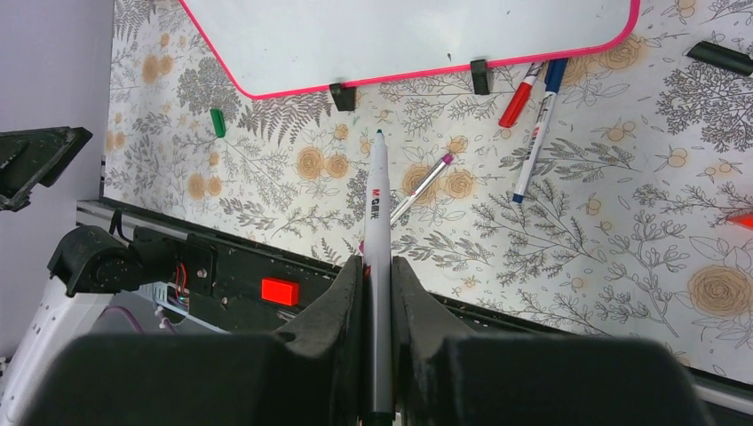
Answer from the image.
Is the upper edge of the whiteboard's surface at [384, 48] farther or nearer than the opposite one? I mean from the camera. nearer
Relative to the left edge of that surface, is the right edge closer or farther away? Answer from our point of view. closer
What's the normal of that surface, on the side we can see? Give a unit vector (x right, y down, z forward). x=-0.36, y=0.74, z=-0.57
